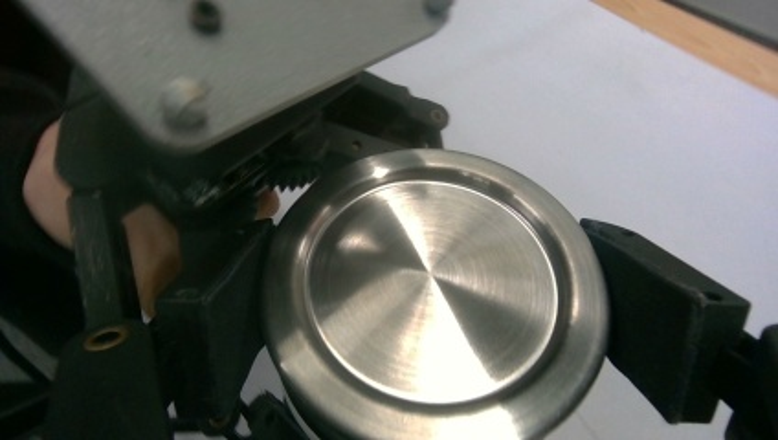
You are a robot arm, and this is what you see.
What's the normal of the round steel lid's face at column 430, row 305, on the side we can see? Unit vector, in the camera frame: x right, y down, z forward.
(0.04, -0.48, -0.87)
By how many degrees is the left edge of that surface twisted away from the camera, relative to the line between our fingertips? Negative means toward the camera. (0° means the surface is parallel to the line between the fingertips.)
-2
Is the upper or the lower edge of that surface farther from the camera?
the upper edge
